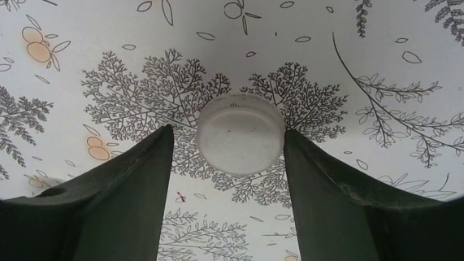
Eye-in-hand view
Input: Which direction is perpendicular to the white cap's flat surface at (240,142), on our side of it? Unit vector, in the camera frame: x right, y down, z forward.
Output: x=-0.06, y=0.58, z=-0.81
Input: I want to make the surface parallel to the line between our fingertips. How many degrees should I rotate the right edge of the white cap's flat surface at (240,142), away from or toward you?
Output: turn it 3 degrees away from me
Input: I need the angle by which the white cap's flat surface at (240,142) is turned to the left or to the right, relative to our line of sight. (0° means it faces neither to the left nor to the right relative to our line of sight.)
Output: 2 degrees to the left
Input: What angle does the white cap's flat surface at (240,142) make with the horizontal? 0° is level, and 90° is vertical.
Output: 4 degrees
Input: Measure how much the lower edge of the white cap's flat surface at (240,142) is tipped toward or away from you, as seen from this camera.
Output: 38 degrees away from me
